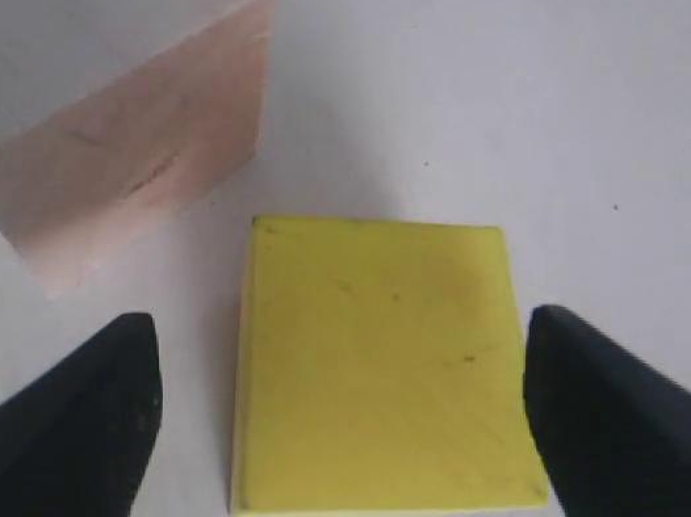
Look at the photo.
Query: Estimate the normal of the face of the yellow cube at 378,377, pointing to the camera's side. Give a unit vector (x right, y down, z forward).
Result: (0.16, -0.36, -0.92)
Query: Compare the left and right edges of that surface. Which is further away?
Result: right
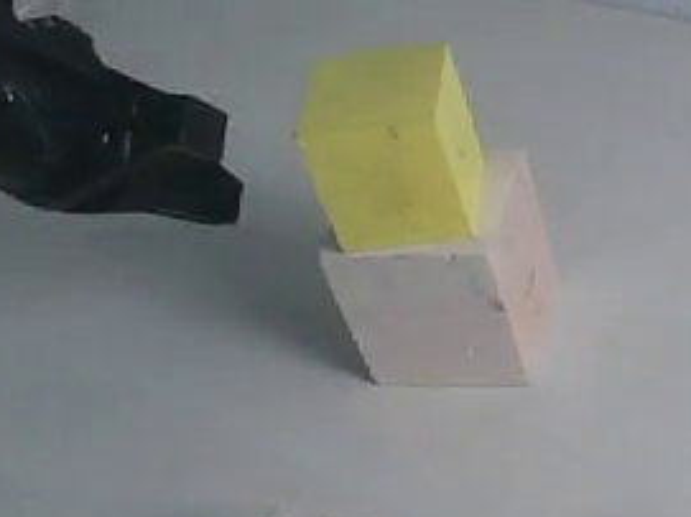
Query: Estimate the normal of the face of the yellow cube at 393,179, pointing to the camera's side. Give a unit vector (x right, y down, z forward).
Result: (-0.21, 0.63, -0.75)
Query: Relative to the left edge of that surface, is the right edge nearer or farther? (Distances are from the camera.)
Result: nearer
